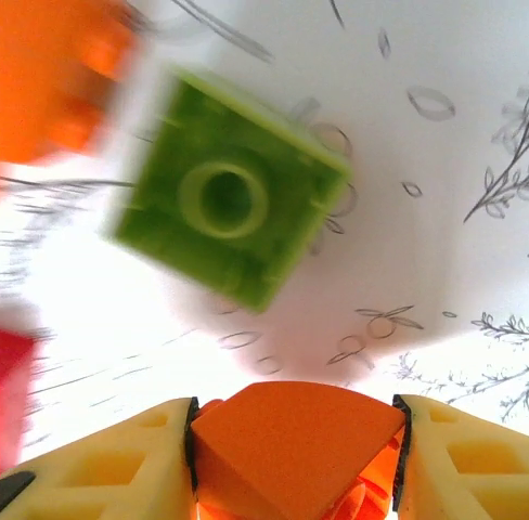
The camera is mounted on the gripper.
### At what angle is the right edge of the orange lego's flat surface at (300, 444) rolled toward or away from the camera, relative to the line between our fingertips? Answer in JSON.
{"direction": "away", "degrees": 3}

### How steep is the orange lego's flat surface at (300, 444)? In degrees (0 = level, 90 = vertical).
88°

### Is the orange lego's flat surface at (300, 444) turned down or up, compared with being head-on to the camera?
up

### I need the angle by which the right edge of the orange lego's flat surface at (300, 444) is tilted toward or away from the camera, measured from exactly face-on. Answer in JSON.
{"direction": "away", "degrees": 3}

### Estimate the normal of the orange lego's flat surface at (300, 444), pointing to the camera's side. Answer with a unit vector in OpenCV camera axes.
[0.01, -0.92, -0.39]

